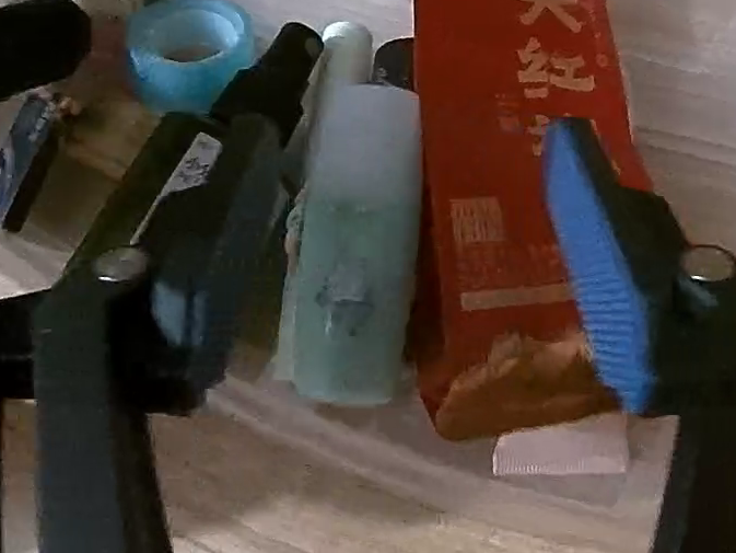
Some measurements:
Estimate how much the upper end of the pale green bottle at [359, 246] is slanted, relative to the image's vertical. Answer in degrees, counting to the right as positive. 4
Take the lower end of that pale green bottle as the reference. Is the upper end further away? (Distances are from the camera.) yes
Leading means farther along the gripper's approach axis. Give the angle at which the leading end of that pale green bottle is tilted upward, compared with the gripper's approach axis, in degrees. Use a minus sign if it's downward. 42
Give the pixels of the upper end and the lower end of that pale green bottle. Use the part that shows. [372, 84] and [347, 406]
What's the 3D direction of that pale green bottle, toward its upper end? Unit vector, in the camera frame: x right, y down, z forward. [0.07, -0.99, 0.12]
